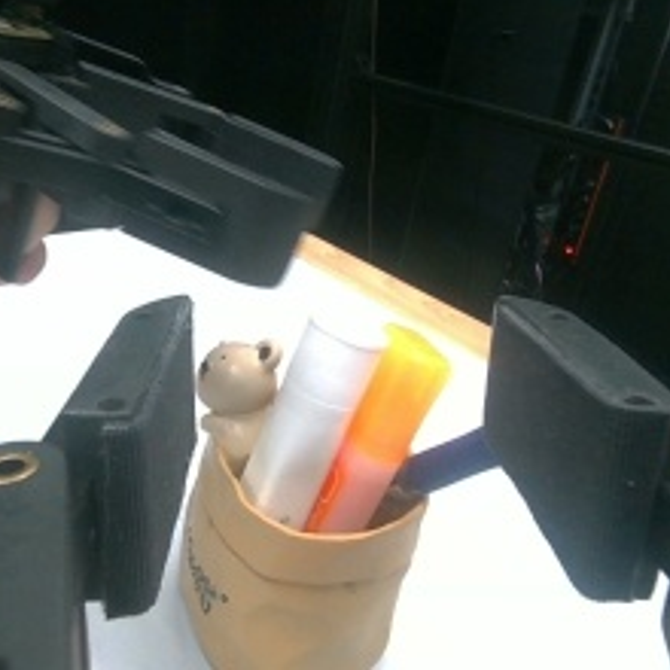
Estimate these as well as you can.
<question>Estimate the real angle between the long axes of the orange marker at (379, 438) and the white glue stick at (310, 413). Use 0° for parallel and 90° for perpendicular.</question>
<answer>2 degrees.</answer>
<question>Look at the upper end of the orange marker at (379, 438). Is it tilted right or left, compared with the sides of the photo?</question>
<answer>Right.</answer>
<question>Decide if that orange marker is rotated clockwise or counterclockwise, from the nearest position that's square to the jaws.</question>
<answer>Clockwise.</answer>
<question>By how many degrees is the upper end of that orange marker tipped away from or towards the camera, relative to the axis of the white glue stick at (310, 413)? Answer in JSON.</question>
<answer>{"direction": "away", "degrees": 2}</answer>
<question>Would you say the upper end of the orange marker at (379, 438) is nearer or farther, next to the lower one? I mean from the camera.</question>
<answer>Nearer.</answer>
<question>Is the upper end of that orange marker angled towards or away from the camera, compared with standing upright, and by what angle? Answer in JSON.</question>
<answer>{"direction": "away", "degrees": 11}</answer>
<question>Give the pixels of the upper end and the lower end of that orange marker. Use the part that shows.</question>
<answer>(428, 337) and (328, 542)</answer>
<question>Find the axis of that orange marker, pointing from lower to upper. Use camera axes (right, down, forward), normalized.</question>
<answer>x=0.38, y=-0.88, z=-0.29</answer>
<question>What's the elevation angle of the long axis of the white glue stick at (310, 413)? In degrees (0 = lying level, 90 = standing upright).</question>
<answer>77 degrees.</answer>
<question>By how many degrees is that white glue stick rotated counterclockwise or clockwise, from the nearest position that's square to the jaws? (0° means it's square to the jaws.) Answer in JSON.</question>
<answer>{"direction": "clockwise", "degrees": 19}</answer>
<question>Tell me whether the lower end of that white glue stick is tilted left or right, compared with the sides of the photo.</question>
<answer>Left.</answer>
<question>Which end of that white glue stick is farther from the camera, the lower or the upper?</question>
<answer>Lower.</answer>
